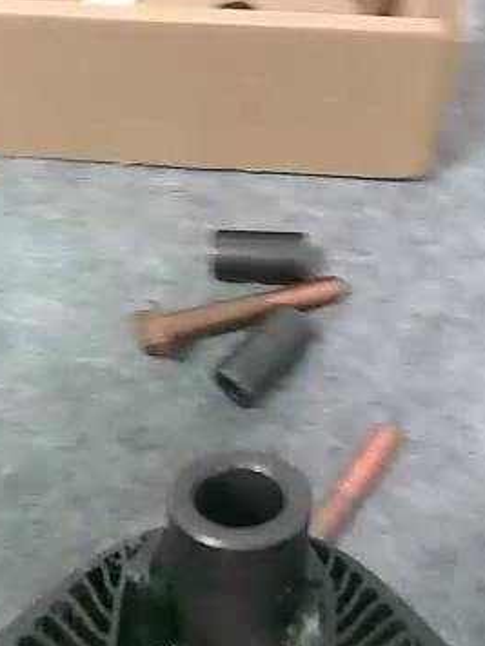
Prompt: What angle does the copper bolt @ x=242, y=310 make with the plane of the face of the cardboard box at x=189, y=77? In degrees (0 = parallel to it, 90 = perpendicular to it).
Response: 27 degrees

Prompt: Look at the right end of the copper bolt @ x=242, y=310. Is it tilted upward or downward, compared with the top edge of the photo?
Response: up

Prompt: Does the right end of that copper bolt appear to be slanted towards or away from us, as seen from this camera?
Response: away

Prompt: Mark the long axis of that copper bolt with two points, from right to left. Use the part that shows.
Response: x=344, y=281 and x=140, y=339

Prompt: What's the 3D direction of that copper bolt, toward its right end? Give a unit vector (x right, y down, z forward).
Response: (0.94, -0.27, 0.20)

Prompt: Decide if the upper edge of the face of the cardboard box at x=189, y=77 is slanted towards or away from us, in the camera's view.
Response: towards

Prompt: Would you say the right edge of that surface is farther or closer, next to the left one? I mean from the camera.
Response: closer

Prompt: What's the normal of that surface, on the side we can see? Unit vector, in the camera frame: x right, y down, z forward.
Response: (-0.12, 0.84, -0.53)

